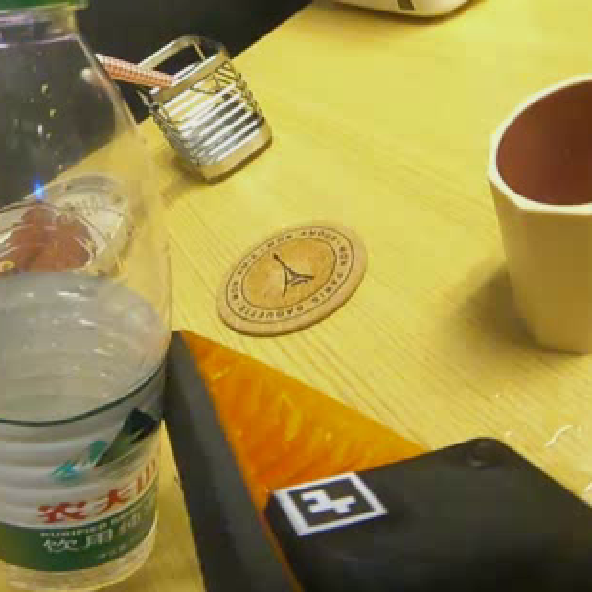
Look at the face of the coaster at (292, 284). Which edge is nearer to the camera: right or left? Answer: right
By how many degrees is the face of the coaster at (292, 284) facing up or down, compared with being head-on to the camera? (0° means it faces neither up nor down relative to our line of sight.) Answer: up by 43 degrees
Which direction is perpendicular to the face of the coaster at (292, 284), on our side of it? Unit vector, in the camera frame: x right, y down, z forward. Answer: [-0.31, -0.64, -0.70]
